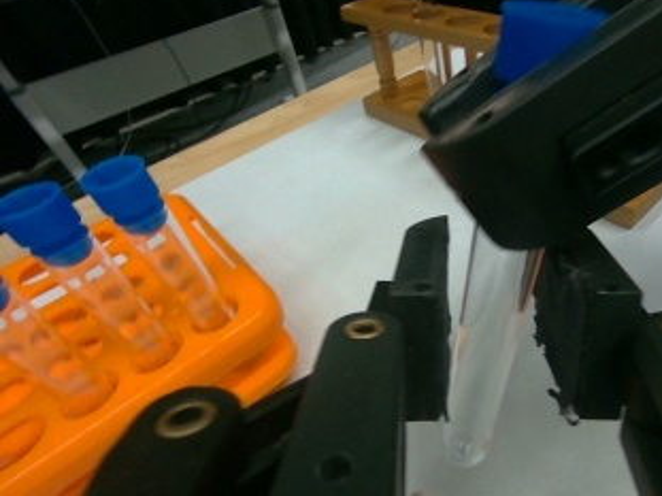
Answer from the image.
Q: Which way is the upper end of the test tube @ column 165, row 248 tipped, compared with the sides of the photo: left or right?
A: left
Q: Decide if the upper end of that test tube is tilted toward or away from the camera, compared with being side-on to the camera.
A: toward the camera
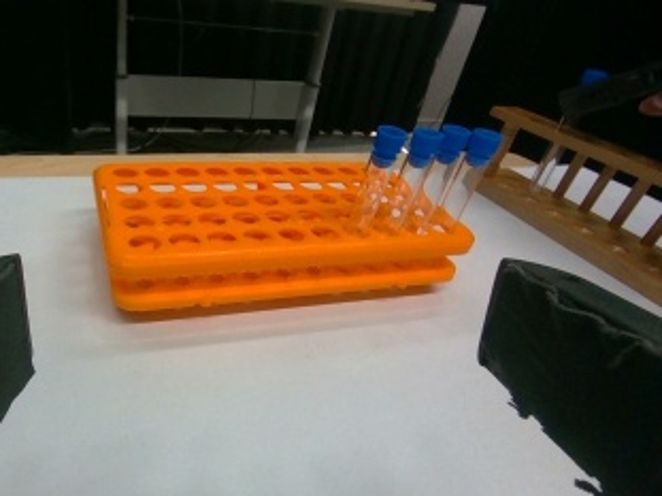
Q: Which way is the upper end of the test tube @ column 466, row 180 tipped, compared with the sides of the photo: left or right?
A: right
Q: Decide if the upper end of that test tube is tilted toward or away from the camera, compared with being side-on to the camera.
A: toward the camera
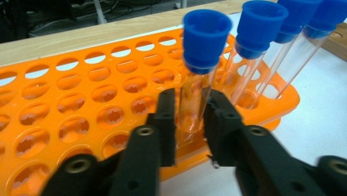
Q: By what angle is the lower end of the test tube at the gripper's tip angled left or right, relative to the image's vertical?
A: left by 12°
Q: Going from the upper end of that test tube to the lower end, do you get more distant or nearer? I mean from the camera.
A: more distant
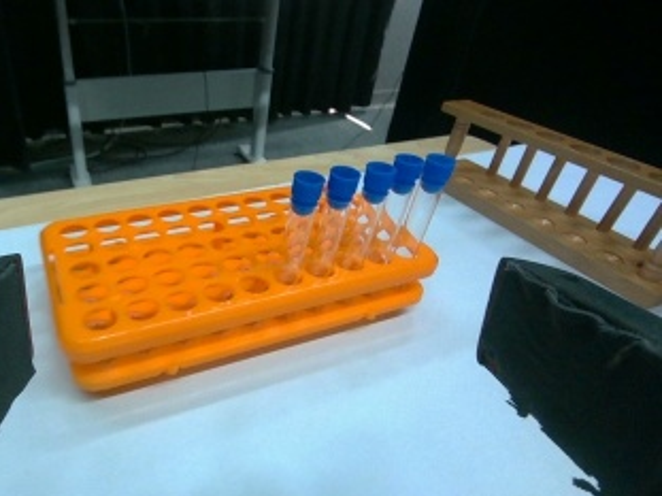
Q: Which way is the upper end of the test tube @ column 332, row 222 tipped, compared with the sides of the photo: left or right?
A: right
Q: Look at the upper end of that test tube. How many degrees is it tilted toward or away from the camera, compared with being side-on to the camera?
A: toward the camera by 36°
